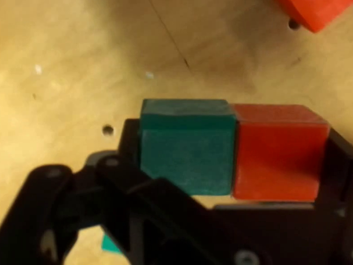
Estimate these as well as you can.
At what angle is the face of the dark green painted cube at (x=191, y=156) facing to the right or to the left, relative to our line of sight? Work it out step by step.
Normal (right, down, forward): (0.03, 0.30, -0.95)
Result: right by 5°
